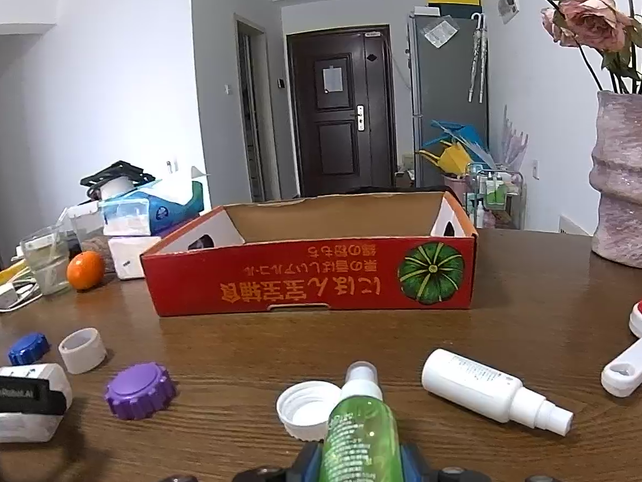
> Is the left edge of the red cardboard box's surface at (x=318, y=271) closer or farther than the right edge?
Farther.
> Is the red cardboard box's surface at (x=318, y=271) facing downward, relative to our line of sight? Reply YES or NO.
YES
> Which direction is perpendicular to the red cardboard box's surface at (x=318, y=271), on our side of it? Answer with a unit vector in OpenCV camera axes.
[-0.16, 0.34, -0.93]
